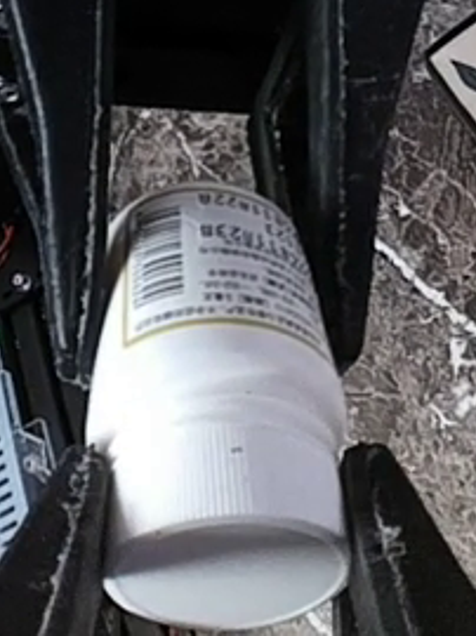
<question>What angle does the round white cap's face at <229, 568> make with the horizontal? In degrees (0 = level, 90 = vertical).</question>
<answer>68 deg</answer>
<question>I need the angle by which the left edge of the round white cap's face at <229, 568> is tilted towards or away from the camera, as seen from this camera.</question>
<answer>5 deg towards</answer>
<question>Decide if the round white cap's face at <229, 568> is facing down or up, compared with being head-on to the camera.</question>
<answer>down</answer>
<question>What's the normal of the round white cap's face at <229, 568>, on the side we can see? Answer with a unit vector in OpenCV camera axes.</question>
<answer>x=0.06, y=0.67, z=-0.74</answer>
